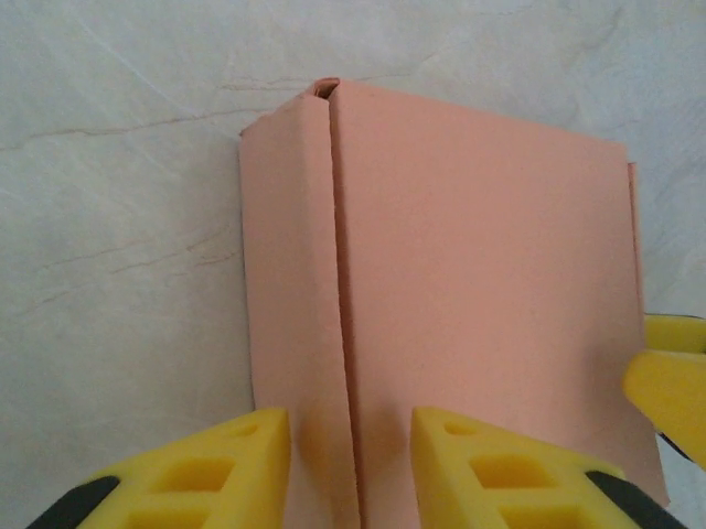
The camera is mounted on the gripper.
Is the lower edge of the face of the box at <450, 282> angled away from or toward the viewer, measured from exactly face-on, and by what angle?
0°

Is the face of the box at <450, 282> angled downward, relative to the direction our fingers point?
nope

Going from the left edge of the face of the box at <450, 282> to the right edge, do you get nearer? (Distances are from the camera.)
nope

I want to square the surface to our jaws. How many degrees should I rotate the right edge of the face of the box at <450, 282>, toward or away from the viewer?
turn it toward the viewer by 35°

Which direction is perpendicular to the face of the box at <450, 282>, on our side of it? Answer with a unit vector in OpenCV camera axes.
[0.59, -0.03, -0.81]

